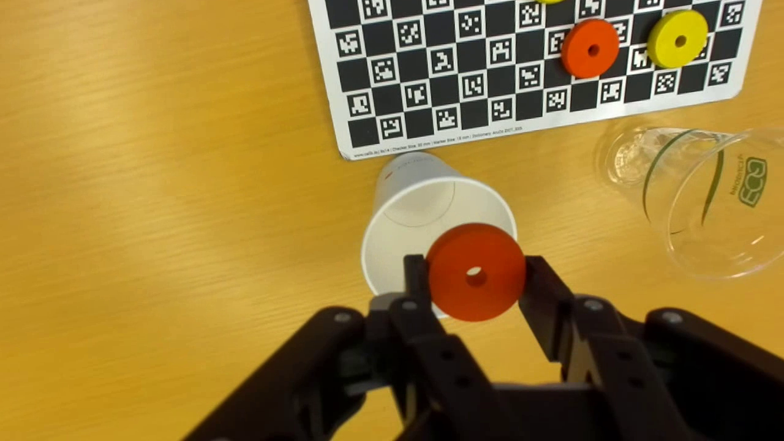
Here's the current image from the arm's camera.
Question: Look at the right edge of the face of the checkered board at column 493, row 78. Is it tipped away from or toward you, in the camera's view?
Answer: away from me

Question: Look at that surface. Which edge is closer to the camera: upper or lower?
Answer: the upper edge

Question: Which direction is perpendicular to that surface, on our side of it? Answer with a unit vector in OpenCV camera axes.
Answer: (0.09, 0.47, -0.88)

